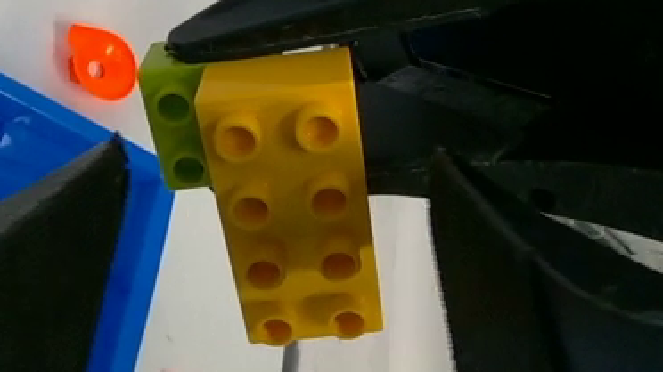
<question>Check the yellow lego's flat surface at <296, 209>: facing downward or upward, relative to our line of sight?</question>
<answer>down</answer>
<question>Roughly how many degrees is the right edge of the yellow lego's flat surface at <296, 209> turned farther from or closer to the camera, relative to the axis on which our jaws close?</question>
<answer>1° farther</answer>
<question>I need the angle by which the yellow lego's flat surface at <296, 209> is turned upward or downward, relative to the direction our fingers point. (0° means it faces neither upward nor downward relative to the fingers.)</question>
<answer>32° up</answer>
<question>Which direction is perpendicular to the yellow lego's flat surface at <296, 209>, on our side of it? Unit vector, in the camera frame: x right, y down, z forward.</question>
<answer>[0.05, 0.46, -0.89]</answer>
